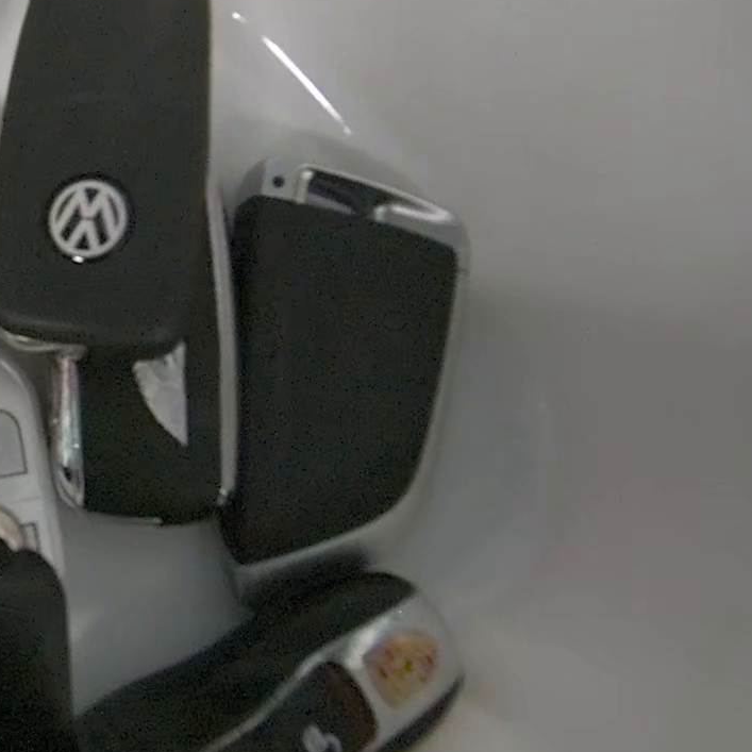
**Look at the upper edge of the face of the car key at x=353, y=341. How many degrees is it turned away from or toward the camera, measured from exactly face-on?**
8 degrees away from the camera.

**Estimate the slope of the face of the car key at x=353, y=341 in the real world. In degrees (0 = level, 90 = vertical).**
2 degrees.

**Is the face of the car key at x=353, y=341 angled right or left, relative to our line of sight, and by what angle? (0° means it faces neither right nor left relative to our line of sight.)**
32 degrees right.

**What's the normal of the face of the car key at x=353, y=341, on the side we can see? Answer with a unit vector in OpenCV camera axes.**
(0.55, -0.08, -0.83)

